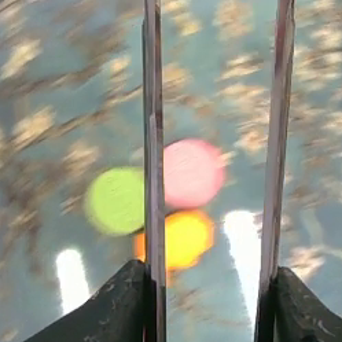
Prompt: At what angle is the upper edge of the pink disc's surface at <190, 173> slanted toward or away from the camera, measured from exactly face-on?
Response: Away by 6 degrees.

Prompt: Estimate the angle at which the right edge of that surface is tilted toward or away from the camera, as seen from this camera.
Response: Away by 4 degrees.

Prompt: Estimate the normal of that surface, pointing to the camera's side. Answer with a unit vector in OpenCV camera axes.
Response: x=0.04, y=-0.11, z=-0.99

